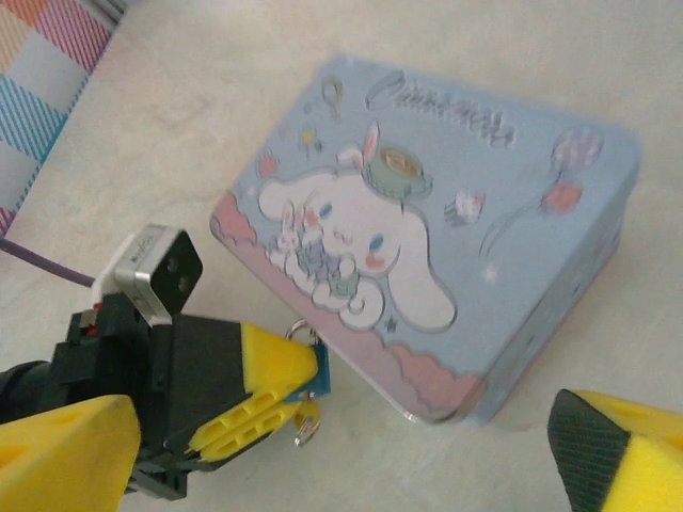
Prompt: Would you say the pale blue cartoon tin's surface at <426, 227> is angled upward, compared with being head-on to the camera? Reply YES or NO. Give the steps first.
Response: Normal (right, down, forward): x=-0.47, y=-0.35, z=-0.81
Result: YES

